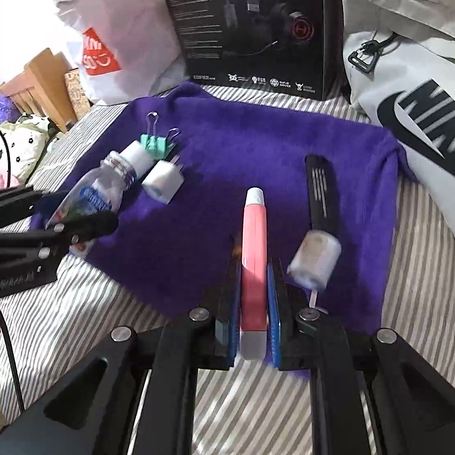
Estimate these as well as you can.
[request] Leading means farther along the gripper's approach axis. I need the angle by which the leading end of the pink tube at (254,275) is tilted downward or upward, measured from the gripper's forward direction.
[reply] 42 degrees upward.
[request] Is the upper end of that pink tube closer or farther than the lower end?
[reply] Farther.
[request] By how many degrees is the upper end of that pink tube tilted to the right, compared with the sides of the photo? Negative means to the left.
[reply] 0
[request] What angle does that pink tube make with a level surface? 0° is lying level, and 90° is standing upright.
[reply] 0 degrees.
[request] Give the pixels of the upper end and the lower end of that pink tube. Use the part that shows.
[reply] (255,187) and (254,361)
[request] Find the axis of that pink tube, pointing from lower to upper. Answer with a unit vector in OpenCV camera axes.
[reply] x=0.06, y=-0.89, z=0.46
